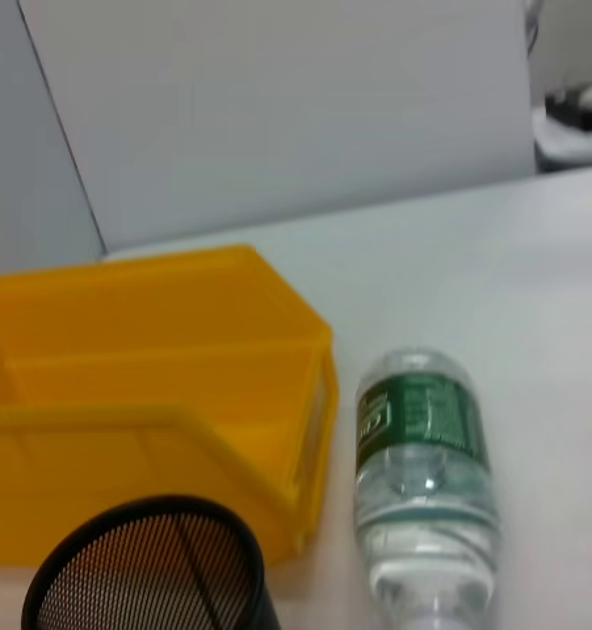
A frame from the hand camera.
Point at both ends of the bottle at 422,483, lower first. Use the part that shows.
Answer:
440,629 and 405,349
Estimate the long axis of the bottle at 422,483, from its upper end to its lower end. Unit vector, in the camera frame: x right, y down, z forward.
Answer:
[-0.02, 0.64, -0.77]
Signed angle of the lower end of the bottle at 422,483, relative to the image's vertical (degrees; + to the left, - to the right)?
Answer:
-7
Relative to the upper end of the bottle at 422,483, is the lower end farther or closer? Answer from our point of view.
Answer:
Closer
